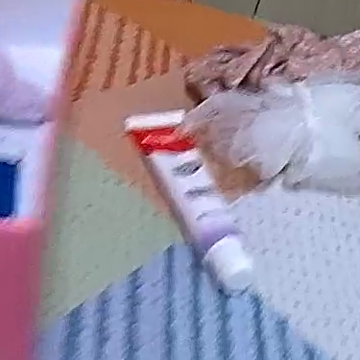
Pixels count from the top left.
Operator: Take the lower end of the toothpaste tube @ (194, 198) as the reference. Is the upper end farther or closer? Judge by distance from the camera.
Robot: farther
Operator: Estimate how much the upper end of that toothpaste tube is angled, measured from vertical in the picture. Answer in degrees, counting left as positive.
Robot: 27
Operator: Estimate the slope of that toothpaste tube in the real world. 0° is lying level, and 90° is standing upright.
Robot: 3 deg
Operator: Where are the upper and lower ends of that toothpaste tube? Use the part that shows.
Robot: (148, 106) and (242, 290)
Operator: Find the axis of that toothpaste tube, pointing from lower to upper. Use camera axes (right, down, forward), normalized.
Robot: [-0.30, -0.58, 0.76]
